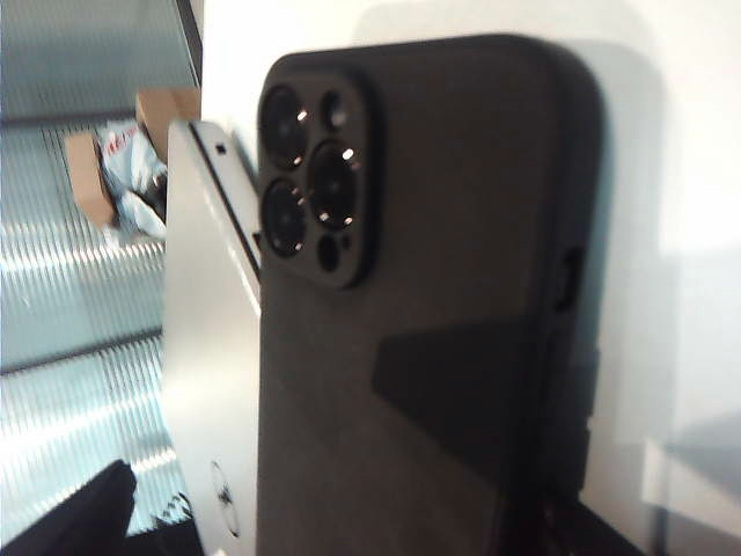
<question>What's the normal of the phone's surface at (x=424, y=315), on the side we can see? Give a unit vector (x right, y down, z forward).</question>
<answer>x=-0.76, y=0.18, z=-0.62</answer>
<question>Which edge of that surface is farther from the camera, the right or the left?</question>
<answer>The left edge.</answer>
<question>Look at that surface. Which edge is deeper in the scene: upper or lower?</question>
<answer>The lower edge.</answer>
